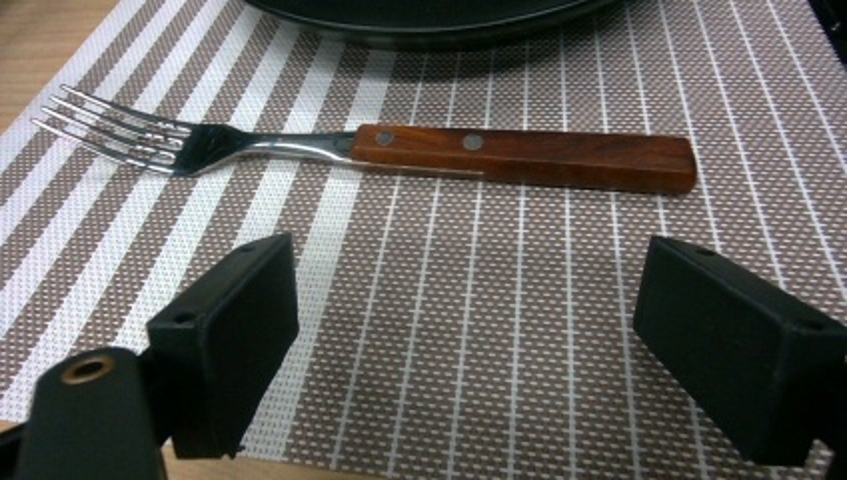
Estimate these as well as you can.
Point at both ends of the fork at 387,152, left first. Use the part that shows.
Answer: 35,137 and 698,166
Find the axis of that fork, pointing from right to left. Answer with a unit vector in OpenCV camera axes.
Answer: [-0.97, -0.09, 0.21]
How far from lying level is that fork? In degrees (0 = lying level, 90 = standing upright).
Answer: 2°
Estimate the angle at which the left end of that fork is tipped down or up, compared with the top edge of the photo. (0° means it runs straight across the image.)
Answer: Up by 3°
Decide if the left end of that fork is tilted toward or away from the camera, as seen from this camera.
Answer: Away
